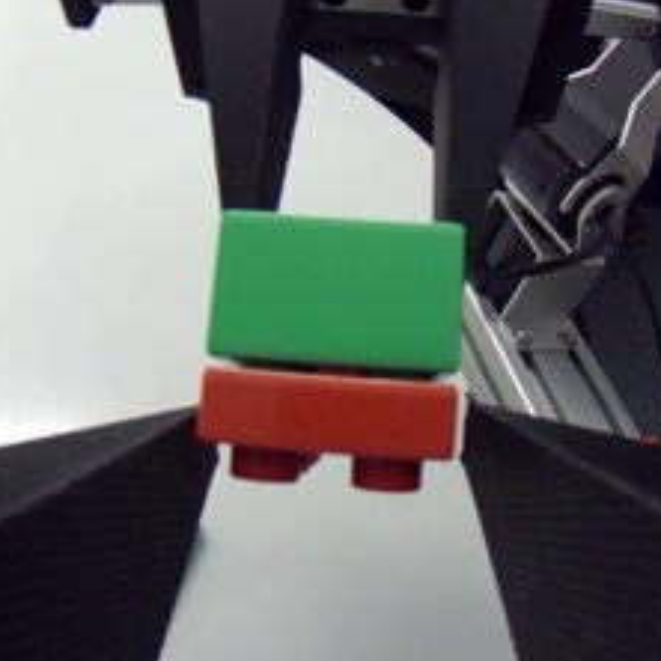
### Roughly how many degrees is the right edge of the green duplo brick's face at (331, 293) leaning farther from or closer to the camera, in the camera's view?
3° closer

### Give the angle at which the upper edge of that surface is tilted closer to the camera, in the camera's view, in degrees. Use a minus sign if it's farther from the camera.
-9

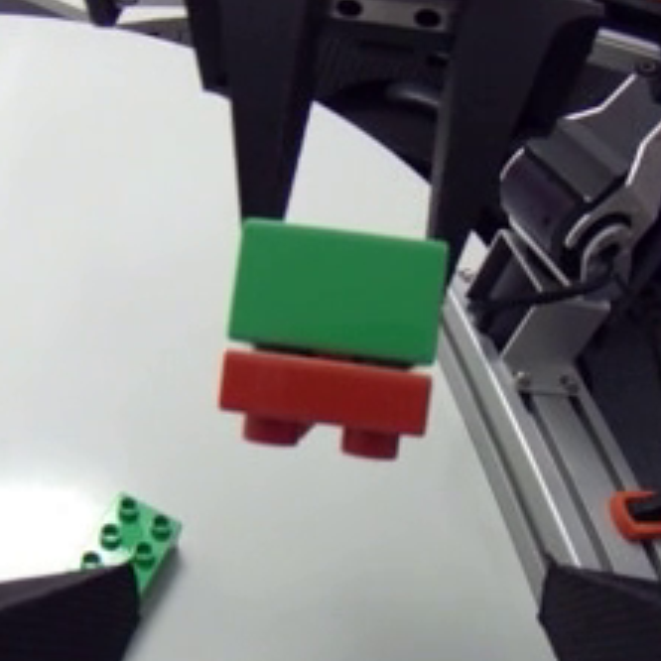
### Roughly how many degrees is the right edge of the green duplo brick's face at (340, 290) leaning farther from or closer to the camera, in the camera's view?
3° closer

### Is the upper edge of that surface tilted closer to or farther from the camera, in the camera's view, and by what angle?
6° farther

